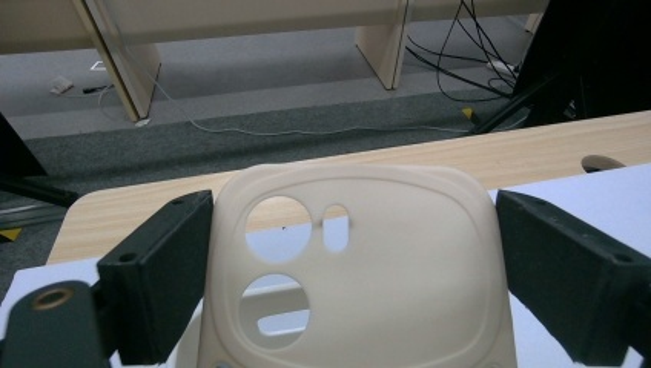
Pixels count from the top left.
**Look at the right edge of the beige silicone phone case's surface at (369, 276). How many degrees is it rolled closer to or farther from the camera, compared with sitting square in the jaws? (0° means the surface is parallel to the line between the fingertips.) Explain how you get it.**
Normal (right, down, forward): (0.00, -0.12, -0.99)
Line between the fingertips: (1.00, 0.00, 0.00)
Result: 0 deg

